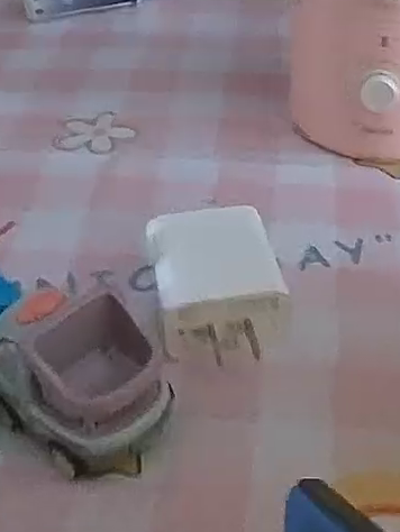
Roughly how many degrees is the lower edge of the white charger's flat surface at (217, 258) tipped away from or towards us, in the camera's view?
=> Towards by 50 degrees.
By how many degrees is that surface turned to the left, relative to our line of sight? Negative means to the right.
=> 2
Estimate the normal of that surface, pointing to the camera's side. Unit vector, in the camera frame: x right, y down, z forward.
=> x=-0.03, y=-0.76, z=-0.65
